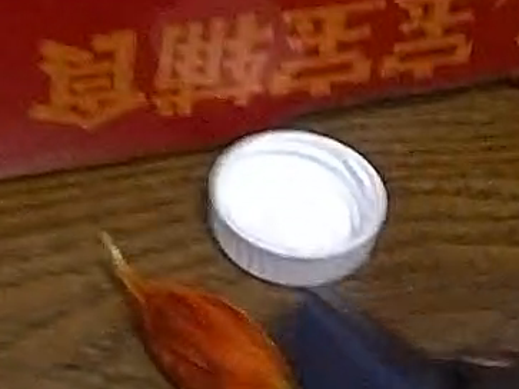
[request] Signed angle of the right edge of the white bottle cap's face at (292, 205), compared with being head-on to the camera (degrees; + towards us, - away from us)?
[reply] -11
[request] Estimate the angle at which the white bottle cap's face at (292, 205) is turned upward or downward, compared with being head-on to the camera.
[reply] 41 deg up
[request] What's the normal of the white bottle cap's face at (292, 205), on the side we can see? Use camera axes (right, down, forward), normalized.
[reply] [0.12, -0.65, -0.75]
